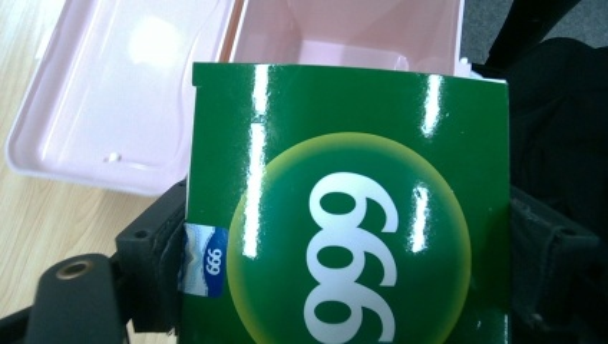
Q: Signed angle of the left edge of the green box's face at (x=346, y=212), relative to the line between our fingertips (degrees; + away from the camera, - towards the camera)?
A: 1
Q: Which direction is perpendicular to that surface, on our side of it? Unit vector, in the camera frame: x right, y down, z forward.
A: x=-0.01, y=-0.04, z=-1.00
